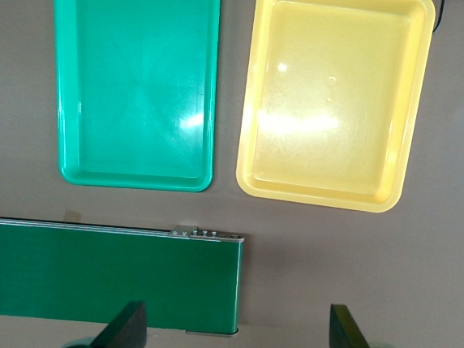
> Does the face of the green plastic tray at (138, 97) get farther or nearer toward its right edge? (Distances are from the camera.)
Nearer
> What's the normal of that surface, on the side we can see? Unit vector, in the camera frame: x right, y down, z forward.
[-0.12, 0.07, -0.99]
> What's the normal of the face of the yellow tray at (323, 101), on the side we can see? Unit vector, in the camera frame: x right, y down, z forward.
[-0.13, 0.07, -0.99]
